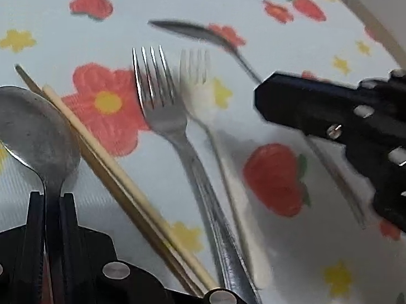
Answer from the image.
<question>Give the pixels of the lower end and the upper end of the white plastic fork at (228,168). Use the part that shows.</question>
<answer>(264,288) and (178,52)</answer>
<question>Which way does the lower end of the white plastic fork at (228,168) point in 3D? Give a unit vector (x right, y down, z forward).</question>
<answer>x=0.33, y=0.86, z=-0.38</answer>
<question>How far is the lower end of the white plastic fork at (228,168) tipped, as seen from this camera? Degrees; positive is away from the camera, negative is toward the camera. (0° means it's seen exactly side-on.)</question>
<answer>-21</answer>
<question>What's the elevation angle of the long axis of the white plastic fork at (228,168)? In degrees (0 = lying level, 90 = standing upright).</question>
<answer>1°</answer>
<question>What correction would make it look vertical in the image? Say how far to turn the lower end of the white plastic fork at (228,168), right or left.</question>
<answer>turn it 20° left</answer>
